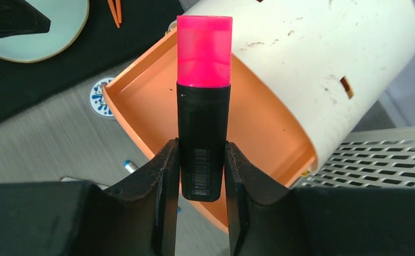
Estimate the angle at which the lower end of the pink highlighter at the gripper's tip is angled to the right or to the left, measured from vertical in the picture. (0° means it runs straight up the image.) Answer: Left by 2°
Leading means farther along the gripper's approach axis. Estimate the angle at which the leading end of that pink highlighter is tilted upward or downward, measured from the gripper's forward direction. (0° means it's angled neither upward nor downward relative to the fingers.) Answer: Up by 63°
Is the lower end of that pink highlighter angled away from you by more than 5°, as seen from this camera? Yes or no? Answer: Yes
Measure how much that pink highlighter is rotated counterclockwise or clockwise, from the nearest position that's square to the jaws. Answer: CW by 2°
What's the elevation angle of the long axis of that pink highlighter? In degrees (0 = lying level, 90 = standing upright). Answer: 27°
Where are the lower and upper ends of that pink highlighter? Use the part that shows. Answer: column 201, row 201 and column 206, row 16
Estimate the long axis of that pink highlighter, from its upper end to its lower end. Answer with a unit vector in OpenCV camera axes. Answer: x=-0.03, y=0.90, z=0.43
